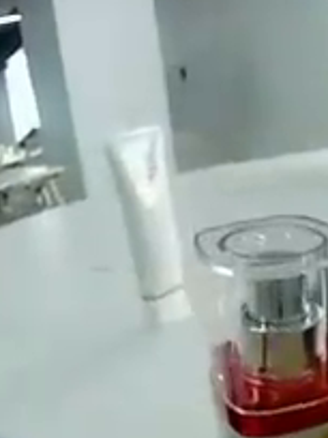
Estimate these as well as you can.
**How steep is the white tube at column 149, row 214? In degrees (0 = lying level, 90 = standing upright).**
88°

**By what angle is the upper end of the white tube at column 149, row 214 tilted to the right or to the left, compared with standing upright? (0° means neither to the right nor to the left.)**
0°

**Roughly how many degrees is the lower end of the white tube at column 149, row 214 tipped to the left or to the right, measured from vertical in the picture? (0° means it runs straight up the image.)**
10° to the right

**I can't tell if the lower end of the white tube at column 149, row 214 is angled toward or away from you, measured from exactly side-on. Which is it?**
away from me

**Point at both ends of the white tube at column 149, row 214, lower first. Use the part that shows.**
column 163, row 300 and column 134, row 129

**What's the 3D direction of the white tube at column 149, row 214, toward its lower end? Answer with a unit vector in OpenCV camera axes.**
(0.15, 0.97, 0.19)

